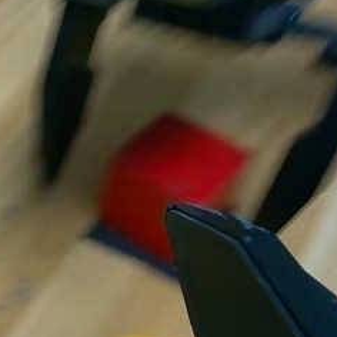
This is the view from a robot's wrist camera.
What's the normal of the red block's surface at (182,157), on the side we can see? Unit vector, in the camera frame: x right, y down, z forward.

(0.21, -0.66, -0.72)

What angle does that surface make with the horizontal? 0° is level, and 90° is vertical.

1 degree

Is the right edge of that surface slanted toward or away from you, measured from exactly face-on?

away from me

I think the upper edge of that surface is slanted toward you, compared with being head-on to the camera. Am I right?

nope

